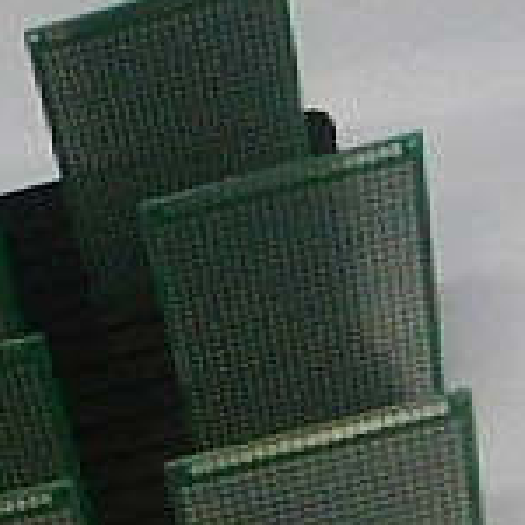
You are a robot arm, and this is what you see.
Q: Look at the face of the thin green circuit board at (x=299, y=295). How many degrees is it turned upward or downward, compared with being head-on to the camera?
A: Downward by 35°.
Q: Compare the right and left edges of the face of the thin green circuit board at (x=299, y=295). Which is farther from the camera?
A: The right edge.
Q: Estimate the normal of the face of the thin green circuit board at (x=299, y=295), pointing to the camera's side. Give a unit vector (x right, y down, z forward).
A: [0.22, 0.53, -0.81]
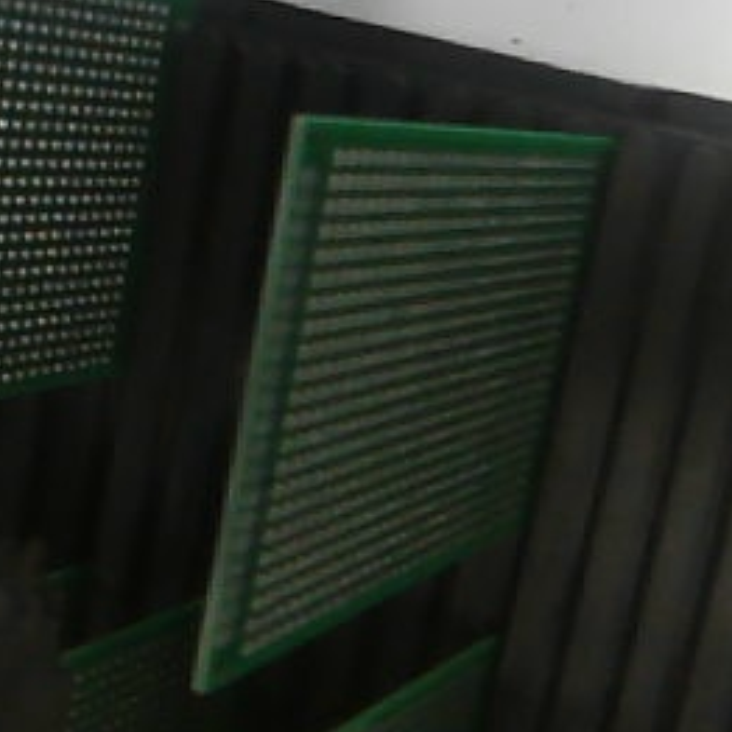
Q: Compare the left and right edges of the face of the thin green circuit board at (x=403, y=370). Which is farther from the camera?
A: The right edge.
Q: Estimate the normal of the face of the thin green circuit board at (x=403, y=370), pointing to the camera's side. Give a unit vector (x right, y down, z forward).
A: [0.84, 0.26, -0.47]
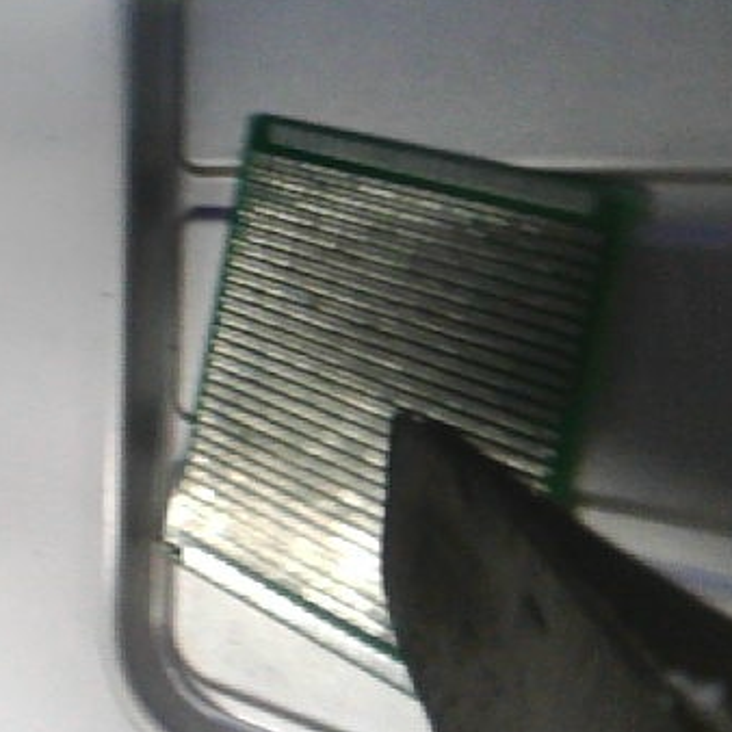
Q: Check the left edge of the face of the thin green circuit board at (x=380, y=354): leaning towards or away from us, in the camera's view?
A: Away from us.
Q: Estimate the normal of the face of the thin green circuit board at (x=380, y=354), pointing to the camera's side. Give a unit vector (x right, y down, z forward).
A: [-0.41, 0.07, -0.91]
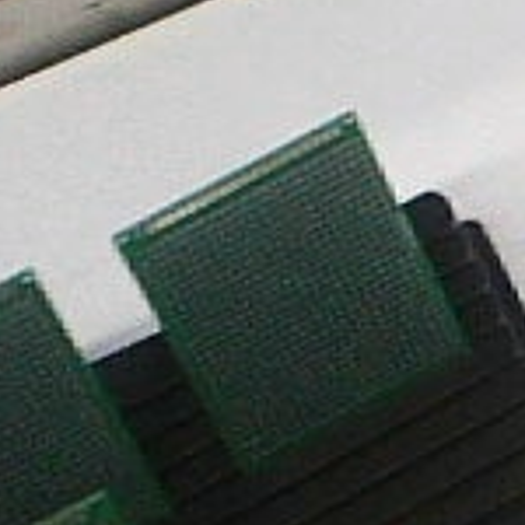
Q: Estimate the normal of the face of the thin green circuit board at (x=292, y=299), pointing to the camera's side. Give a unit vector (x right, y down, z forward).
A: [0.22, 0.57, -0.79]
